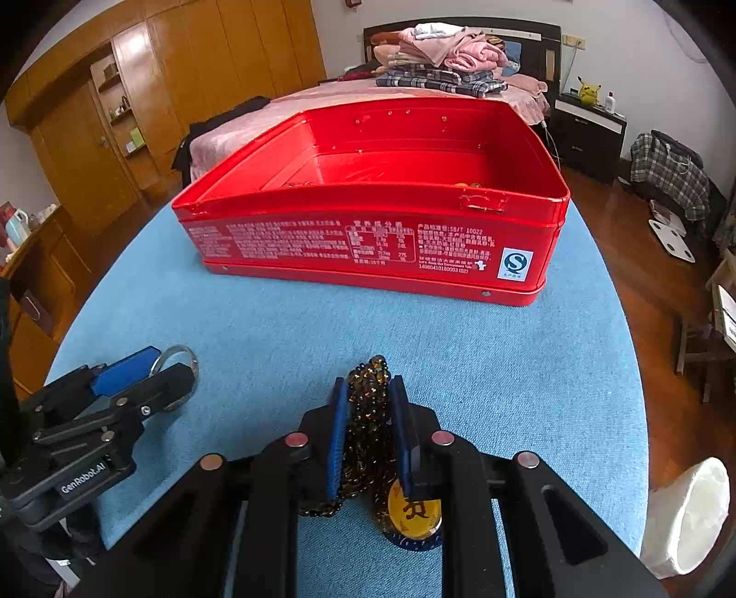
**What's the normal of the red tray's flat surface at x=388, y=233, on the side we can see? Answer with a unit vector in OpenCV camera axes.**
(-0.28, 0.75, -0.60)

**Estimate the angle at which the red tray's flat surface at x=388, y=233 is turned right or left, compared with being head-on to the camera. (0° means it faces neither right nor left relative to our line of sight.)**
Left by 17°

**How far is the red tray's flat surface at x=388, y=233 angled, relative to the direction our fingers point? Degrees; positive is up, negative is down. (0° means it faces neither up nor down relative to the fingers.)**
-39

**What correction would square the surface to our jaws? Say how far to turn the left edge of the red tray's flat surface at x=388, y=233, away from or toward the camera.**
Turn it toward the camera by 16°

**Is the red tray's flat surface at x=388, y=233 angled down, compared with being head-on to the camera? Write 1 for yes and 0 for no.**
1

